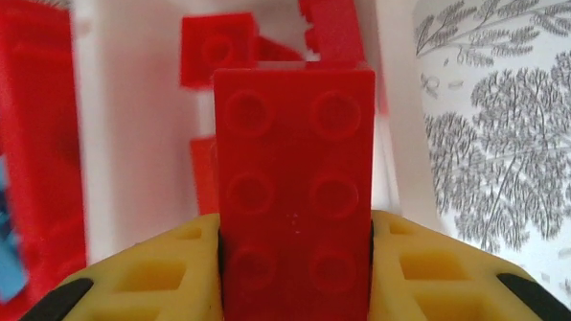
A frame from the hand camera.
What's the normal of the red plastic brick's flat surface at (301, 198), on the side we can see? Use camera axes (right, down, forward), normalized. (-0.06, 0.34, -0.94)
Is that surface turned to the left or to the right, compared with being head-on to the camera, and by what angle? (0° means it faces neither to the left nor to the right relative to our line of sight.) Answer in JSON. {"direction": "left", "degrees": 1}
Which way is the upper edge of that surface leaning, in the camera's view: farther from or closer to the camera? closer
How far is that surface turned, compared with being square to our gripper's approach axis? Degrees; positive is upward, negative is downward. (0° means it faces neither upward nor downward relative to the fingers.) 16
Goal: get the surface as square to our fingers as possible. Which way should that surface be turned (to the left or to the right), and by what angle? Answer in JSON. {"turn": "right", "degrees": 3}
